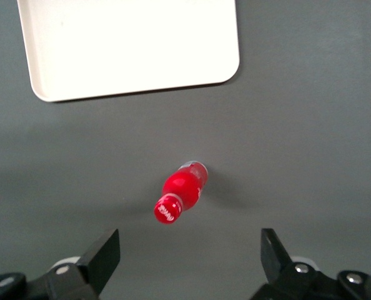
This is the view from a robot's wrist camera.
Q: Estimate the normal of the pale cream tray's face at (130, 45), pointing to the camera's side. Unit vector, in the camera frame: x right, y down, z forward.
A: [-0.18, 0.09, -0.98]
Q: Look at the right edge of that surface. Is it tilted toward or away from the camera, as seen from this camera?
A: toward
